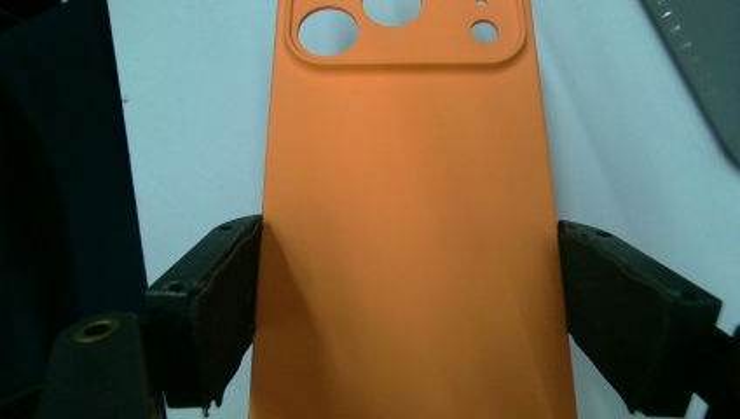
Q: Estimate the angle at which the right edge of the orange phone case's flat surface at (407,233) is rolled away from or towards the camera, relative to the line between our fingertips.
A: towards the camera by 1°
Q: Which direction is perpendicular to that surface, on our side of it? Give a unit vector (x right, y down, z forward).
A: (-0.01, -0.17, -0.98)
